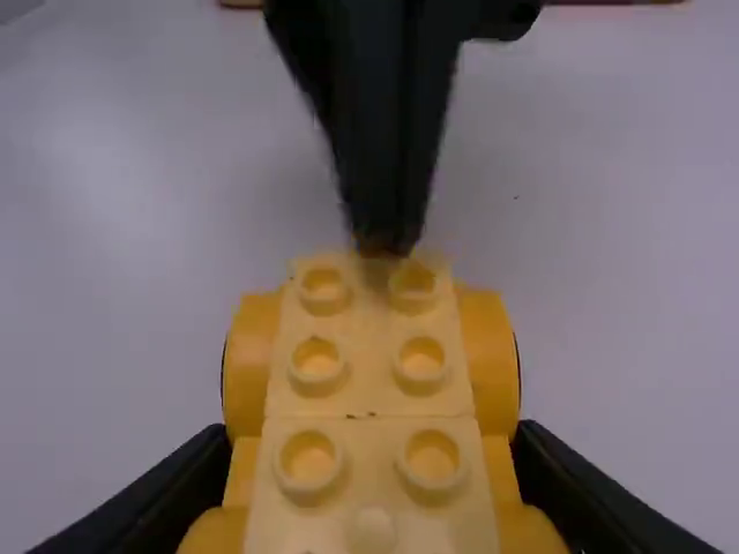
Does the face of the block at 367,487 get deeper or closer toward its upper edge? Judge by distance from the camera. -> Deeper.
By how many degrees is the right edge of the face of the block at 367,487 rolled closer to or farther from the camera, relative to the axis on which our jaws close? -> Closer to the camera by 1°.
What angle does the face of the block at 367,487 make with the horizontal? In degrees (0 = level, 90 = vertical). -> 1°.
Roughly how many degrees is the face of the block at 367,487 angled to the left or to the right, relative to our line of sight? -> To the left by 2°.
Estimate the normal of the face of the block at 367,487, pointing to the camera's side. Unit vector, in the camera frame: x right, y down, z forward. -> [-0.03, -0.71, -0.70]
